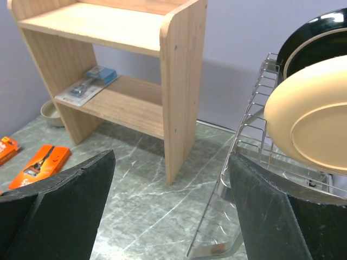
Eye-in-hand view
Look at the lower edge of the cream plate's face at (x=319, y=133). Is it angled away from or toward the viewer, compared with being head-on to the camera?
away
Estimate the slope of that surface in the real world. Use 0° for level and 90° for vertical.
85 deg
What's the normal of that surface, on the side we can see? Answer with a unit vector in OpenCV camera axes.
x=-0.39, y=0.70, z=-0.60
